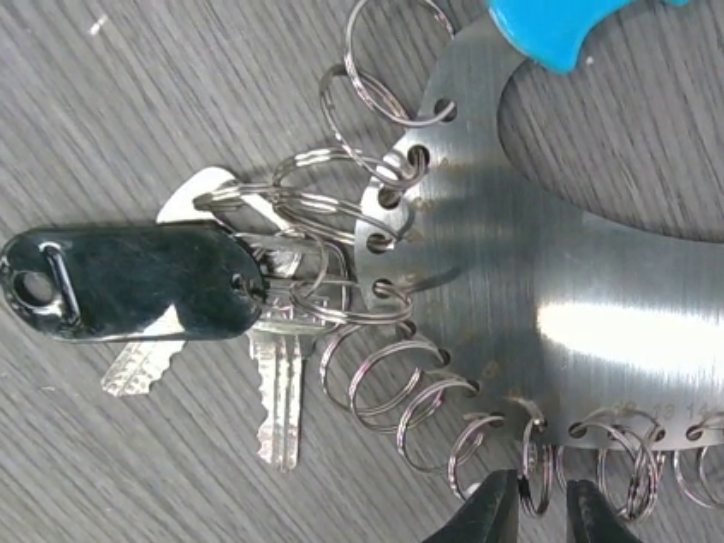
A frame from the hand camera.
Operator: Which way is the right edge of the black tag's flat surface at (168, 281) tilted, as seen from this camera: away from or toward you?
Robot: Toward
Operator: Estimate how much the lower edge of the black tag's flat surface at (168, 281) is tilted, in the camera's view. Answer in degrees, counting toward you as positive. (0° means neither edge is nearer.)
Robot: -16
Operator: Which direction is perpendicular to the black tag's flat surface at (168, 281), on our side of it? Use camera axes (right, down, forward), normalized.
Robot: [-0.11, 0.23, -0.97]
